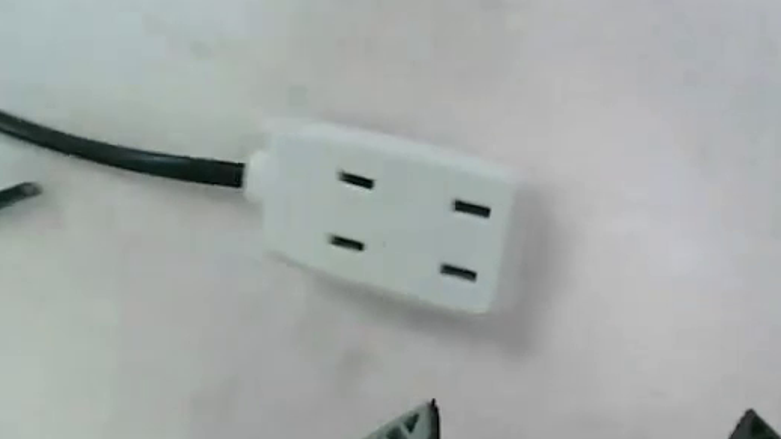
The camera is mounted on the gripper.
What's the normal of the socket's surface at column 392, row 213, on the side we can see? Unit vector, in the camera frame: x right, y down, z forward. (-0.21, 0.23, -0.95)
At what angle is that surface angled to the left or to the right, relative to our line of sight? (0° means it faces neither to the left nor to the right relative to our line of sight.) to the left by 12 degrees
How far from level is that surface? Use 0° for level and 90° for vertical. 2 degrees
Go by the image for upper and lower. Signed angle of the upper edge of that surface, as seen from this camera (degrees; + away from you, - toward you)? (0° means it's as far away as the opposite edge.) -13
